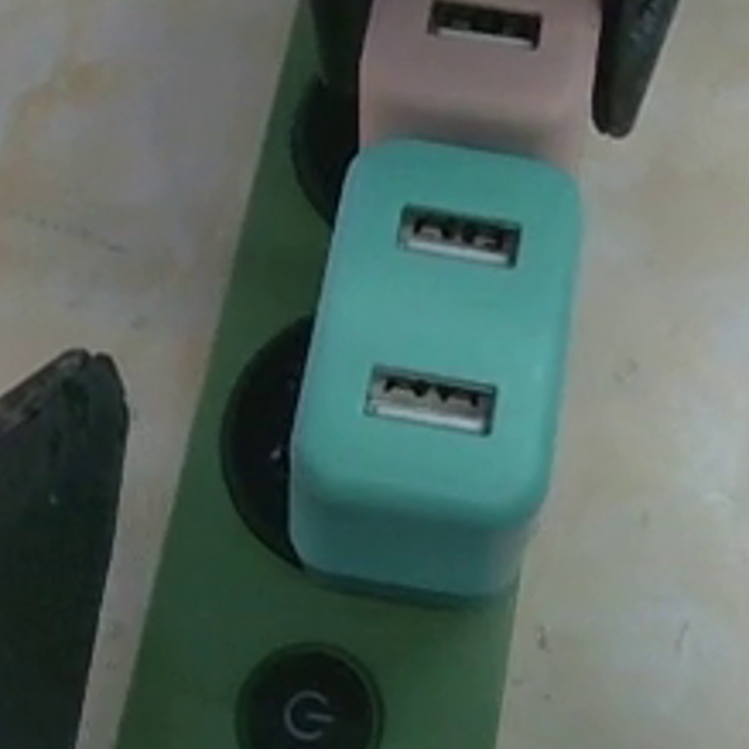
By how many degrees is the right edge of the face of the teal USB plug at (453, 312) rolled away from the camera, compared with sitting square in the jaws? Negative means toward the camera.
0

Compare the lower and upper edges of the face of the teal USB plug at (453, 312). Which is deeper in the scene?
upper

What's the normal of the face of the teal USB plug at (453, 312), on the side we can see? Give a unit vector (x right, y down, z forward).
(-0.04, -0.27, -0.96)

